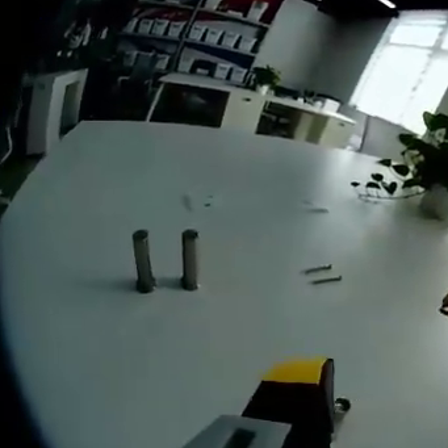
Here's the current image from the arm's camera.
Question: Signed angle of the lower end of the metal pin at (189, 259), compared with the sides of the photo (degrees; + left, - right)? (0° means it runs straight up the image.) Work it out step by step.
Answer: Ends: lower (190, 289); upper (190, 229)
Result: 0

